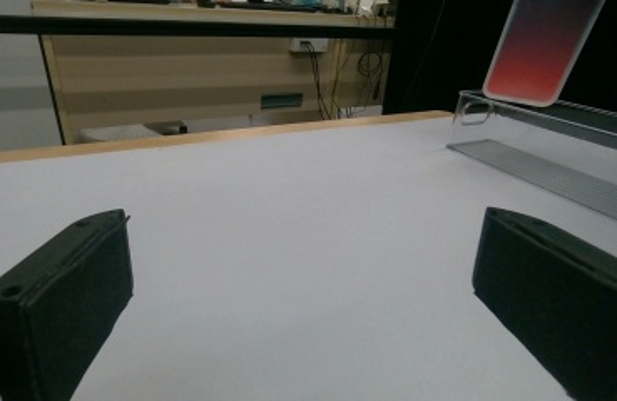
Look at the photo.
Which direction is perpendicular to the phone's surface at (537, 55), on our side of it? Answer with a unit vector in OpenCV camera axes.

(-0.55, 0.36, -0.75)

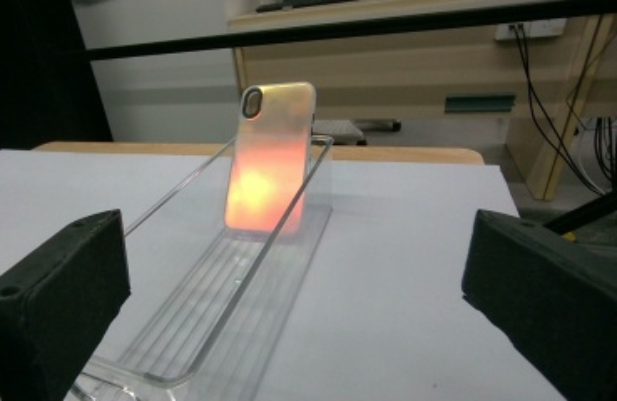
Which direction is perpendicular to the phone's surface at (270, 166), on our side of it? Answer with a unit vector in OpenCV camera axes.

(-0.20, -0.14, -0.97)

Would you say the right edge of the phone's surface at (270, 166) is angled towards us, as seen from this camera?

Yes

